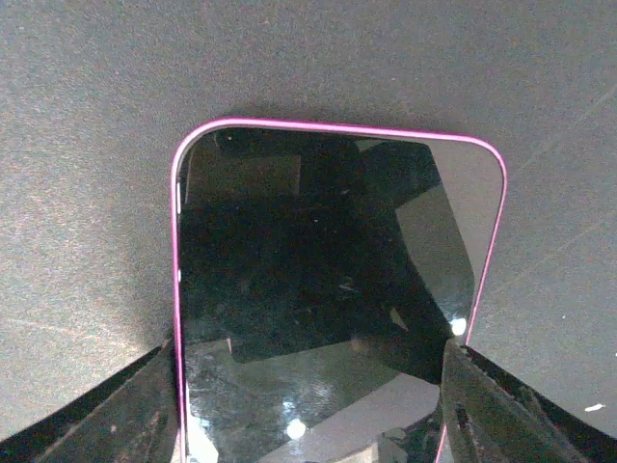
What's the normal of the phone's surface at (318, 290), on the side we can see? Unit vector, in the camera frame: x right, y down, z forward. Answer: (0.16, 0.30, -0.94)
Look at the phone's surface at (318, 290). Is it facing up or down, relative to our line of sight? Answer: down
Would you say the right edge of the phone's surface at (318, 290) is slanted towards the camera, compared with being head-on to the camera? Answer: no
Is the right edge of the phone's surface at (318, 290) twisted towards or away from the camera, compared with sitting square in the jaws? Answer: away
